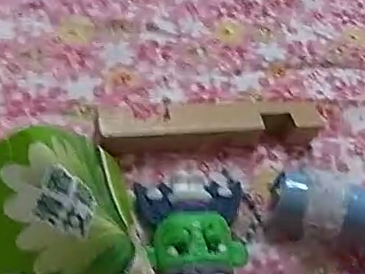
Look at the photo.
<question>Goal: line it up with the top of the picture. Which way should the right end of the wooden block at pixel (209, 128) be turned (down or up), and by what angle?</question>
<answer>Turn it down by 6 degrees.</answer>
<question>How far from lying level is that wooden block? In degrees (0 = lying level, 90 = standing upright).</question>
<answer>0 degrees.</answer>
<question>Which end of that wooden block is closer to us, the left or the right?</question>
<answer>Left.</answer>
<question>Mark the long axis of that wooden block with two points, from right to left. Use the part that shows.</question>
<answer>(323, 118) and (95, 140)</answer>
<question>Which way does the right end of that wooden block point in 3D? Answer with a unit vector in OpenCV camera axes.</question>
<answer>[0.94, -0.10, 0.34]</answer>
